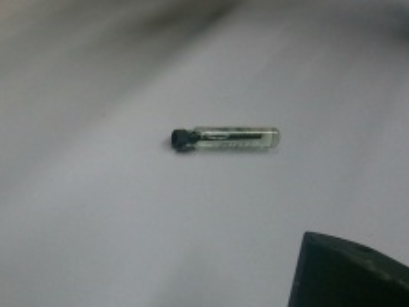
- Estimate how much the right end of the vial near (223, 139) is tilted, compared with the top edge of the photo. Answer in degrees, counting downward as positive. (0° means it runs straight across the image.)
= 0
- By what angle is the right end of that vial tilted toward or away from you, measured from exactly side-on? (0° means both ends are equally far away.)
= away by 30°
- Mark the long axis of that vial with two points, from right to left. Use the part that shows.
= (278, 138) and (172, 139)
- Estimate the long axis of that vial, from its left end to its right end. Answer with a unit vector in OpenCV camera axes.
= x=0.89, y=0.01, z=0.45
